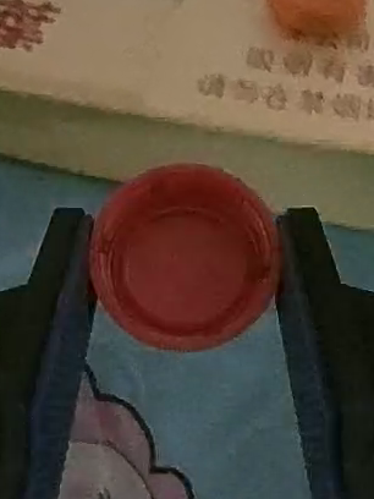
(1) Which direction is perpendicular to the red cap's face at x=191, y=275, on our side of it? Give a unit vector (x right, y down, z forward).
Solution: x=-0.18, y=-0.15, z=-0.97
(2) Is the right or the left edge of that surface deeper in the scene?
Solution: the left edge
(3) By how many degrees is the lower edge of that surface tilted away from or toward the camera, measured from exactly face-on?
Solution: 7 degrees toward the camera
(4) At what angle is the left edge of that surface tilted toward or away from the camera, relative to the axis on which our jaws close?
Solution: 11 degrees away from the camera
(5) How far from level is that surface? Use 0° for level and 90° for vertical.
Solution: 19 degrees
